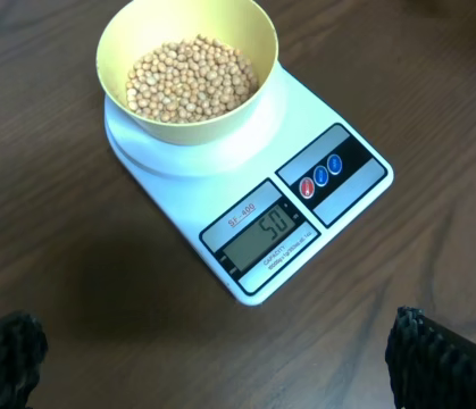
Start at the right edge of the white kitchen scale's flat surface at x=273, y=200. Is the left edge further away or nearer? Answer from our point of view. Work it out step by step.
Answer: Normal (right, down, forward): (0.08, -0.31, -0.95)
Result: Nearer
